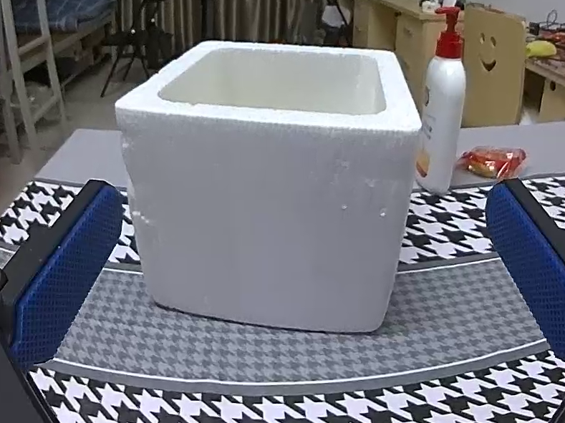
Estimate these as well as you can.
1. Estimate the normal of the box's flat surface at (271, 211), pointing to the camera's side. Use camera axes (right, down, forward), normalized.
(-0.12, 0.56, -0.82)
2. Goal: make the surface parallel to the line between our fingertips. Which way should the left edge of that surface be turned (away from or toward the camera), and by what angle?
turn it 5 deg toward the camera
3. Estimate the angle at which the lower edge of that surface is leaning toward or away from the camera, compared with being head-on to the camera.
34 deg away from the camera
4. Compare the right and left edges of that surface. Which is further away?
the left edge
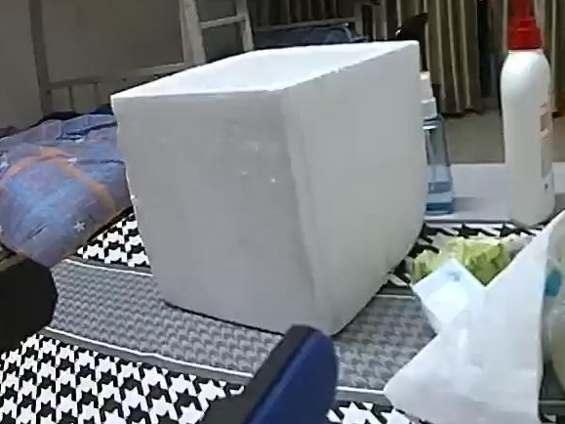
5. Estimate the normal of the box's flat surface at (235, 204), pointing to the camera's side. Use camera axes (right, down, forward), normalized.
(-0.59, 0.38, -0.71)
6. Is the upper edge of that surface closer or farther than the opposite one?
closer
